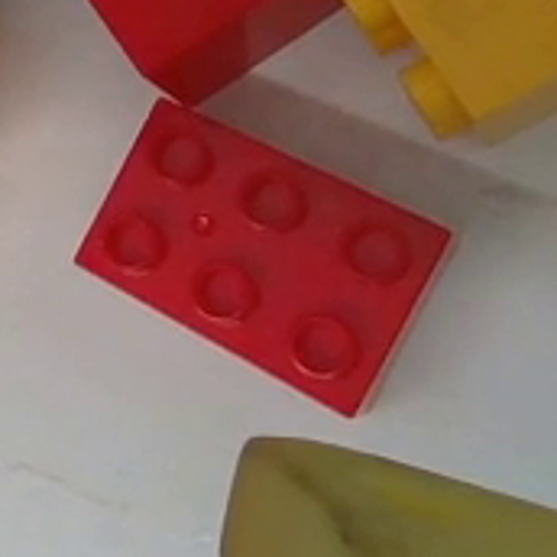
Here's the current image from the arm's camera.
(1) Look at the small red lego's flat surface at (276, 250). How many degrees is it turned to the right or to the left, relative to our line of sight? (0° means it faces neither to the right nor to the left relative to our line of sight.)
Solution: left by 8 deg
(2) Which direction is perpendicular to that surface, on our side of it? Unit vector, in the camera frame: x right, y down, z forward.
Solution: (-0.13, -0.08, -0.99)
